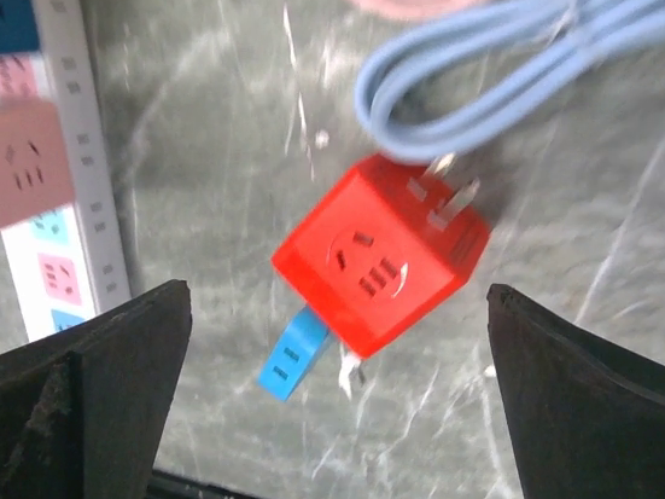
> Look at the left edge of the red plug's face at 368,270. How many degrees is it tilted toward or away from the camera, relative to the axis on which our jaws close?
Away from the camera by 21 degrees.
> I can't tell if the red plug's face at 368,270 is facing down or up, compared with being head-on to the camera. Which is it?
Down.
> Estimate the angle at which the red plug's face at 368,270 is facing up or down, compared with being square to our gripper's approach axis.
Up by 31 degrees.
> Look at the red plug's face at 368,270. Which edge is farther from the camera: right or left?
The left edge.
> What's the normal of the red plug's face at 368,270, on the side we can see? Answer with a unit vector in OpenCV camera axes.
(-0.40, 0.34, -0.85)
